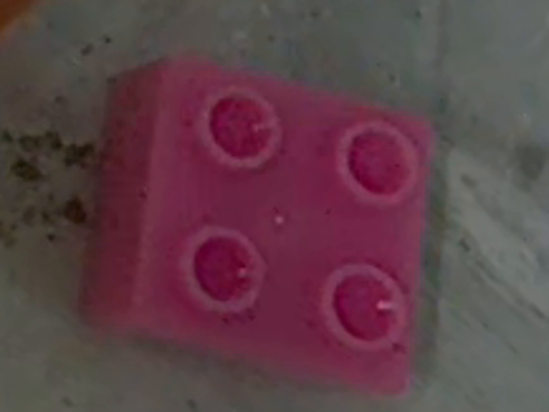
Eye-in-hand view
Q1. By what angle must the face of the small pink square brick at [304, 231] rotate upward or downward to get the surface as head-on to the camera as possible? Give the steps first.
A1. Normal (right, down, forward): (0.39, -0.08, -0.92)
Result: turn it 4° down

